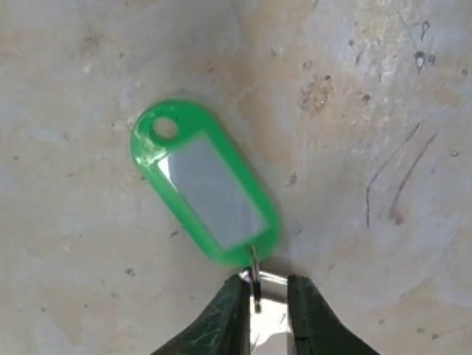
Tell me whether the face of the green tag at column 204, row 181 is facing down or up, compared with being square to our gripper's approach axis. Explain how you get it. Normal (right, down, forward): [0.01, 0.41, -0.91]
Fingers: [0.05, -0.73, 0.68]
Result: Up.
